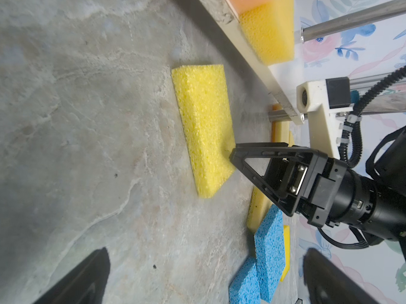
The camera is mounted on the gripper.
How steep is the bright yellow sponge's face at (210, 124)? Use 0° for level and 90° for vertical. 2°
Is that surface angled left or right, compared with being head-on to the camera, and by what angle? 56° right
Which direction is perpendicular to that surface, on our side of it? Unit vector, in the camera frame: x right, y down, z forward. [0.80, 0.00, -0.60]
